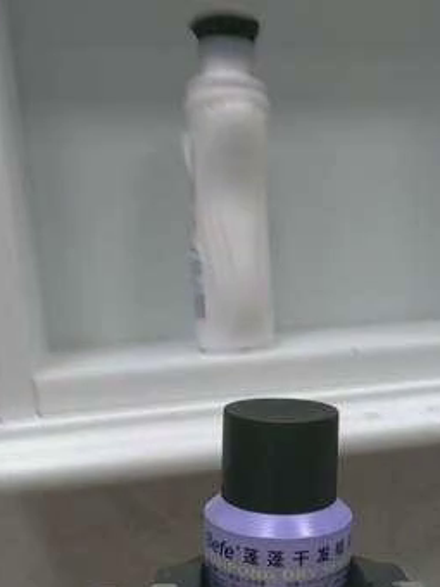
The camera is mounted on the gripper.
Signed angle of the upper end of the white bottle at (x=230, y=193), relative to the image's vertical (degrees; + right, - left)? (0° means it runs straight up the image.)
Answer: -3
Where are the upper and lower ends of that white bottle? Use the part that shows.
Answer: (x=221, y=13) and (x=237, y=349)
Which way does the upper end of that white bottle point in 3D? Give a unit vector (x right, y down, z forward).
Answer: [-0.05, -1.00, -0.01]
